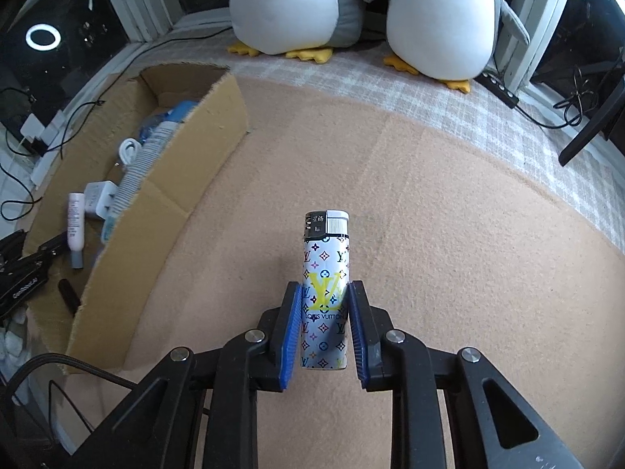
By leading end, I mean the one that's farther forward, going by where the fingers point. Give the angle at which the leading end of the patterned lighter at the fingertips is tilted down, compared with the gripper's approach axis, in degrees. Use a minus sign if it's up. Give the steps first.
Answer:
Ends: upper 329,210; lower 320,369
Axis, lower to upper (right, down, forward): x=0.07, y=-0.97, z=0.22
Fingers: x=0.05, y=-0.30, z=0.95
Result: -60
